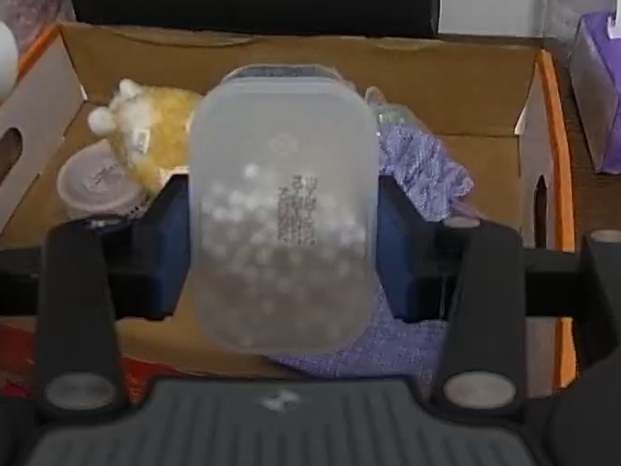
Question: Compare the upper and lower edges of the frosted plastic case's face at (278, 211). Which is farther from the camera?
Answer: Lower.

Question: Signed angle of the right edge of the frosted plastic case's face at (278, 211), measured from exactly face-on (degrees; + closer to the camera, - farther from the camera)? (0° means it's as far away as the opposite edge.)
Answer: 0

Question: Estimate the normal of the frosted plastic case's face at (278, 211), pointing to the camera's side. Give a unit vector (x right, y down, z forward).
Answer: x=0.04, y=0.22, z=-0.97

